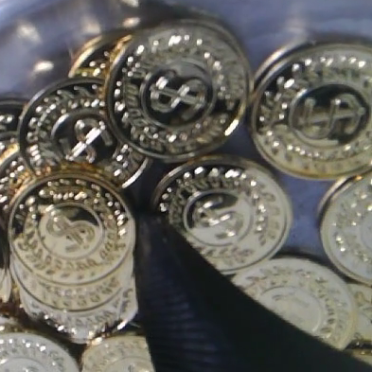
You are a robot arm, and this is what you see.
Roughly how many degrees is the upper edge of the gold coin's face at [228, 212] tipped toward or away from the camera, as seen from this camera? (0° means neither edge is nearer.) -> 30 deg toward the camera
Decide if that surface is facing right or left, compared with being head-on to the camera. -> Right
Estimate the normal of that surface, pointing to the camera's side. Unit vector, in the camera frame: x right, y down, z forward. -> (0.15, 0.44, -0.89)
